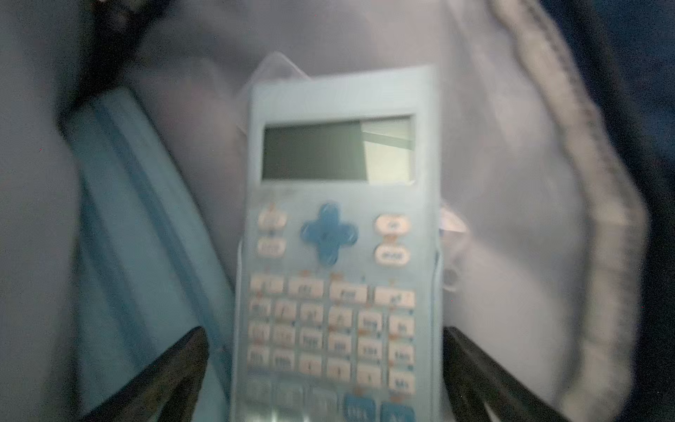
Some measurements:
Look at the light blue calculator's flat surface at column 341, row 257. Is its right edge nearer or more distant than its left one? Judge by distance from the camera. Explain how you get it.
Normal (right, down, forward): [-0.21, -0.05, -0.98]
Result: nearer
